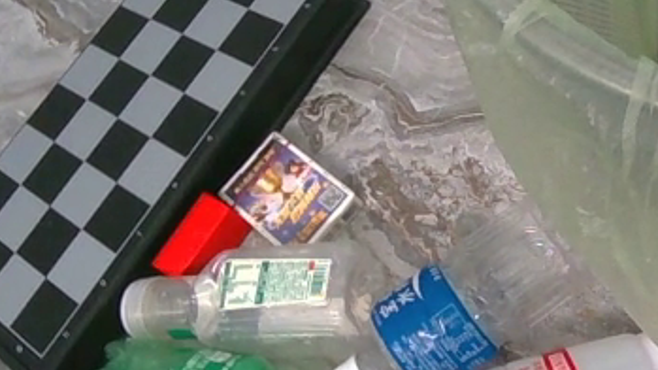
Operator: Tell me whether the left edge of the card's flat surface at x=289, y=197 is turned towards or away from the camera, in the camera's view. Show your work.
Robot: Normal (right, down, forward): (-0.42, -0.42, -0.80)
Result: Away
